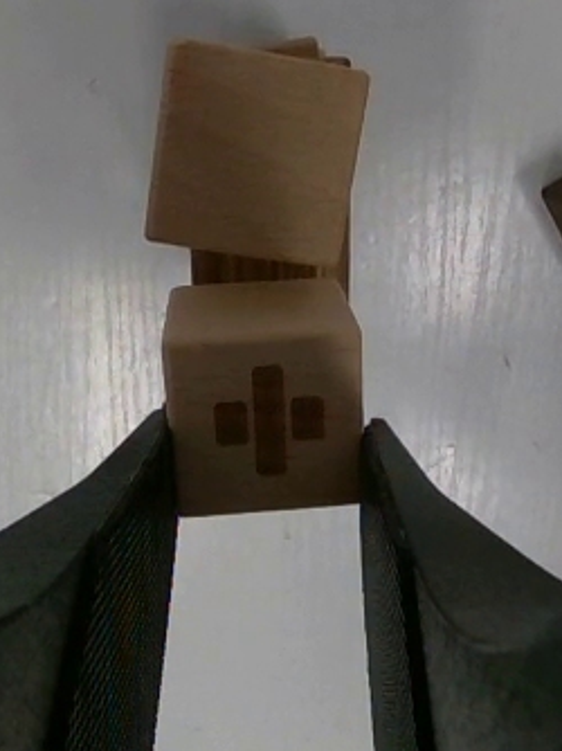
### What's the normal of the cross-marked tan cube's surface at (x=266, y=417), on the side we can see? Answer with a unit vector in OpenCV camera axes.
(0.06, 0.37, -0.93)

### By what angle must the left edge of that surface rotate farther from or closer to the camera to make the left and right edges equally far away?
turn it 3° farther from the camera

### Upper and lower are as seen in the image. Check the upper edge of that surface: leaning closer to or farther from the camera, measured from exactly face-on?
closer to the camera

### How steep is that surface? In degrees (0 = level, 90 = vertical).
3°

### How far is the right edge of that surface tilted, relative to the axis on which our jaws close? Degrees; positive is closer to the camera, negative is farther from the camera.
-6

